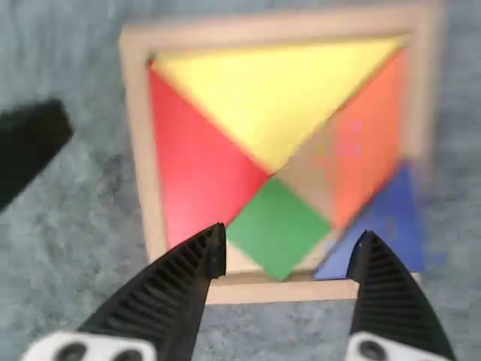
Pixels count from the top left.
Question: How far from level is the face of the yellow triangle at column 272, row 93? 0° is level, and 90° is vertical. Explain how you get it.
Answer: Normal (right, down, forward): x=-0.10, y=0.24, z=-0.97
Up: x=-0.10, y=0.24, z=-0.97
Result: 0°

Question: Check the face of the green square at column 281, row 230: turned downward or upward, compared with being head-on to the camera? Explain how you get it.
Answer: Normal (right, down, forward): x=-0.10, y=0.22, z=-0.97
Result: down

